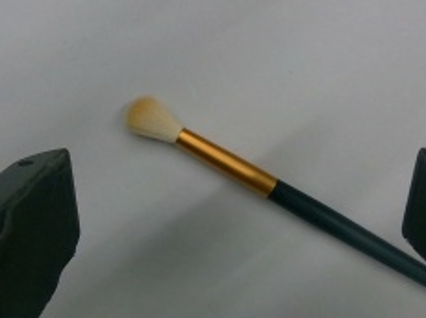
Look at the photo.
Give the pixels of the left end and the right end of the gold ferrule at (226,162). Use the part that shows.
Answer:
(178,135) and (273,188)
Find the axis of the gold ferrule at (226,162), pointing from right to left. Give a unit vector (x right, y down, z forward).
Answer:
(-0.87, -0.48, -0.04)
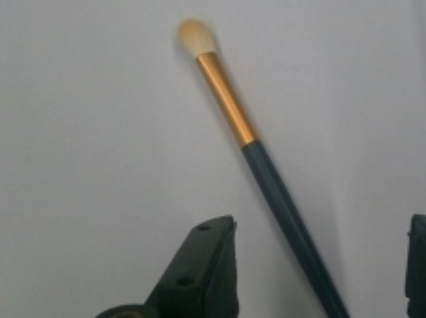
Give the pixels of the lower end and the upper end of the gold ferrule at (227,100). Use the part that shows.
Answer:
(249,144) and (203,53)
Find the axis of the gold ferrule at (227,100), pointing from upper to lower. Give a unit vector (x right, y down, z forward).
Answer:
(0.43, 0.88, -0.22)
